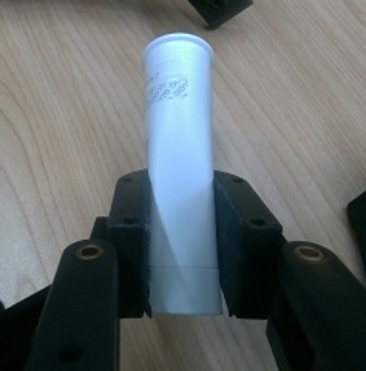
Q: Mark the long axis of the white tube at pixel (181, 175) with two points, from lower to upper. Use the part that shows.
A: (186, 314) and (176, 33)
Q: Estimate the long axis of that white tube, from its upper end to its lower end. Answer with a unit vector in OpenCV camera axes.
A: x=0.03, y=0.94, z=-0.33
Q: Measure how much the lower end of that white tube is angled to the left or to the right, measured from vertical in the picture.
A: 2° to the right
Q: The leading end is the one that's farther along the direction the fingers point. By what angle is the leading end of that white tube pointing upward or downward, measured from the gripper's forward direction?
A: 53° upward
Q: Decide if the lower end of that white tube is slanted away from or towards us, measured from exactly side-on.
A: towards us
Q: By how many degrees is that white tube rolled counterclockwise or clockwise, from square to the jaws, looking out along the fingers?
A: 0°
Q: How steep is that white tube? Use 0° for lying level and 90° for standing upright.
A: 7°
